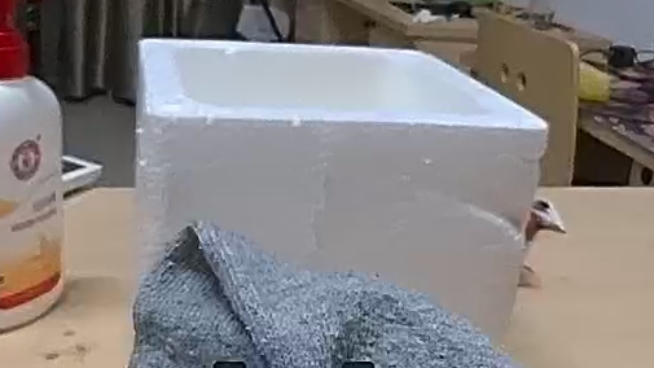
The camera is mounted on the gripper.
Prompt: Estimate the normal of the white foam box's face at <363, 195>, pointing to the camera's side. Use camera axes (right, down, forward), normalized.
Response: x=0.23, y=0.34, z=-0.91

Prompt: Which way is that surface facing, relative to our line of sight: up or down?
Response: down

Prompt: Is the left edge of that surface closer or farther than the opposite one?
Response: closer

